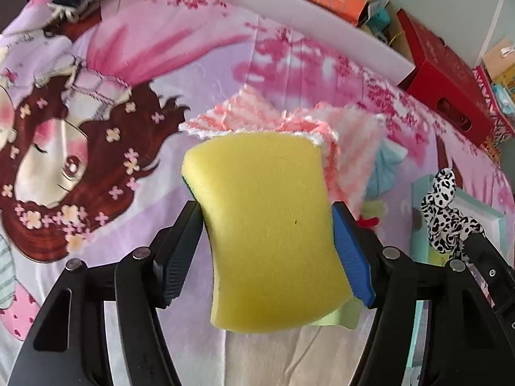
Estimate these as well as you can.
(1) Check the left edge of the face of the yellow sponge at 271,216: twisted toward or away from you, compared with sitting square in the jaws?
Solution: toward
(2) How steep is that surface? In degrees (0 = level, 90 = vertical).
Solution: 4 degrees
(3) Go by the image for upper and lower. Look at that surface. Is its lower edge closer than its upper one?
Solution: yes
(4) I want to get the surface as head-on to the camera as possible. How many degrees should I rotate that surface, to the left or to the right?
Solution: turn it left by 17 degrees
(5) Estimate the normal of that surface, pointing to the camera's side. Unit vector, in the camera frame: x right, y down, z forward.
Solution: (0.23, -0.29, -0.93)
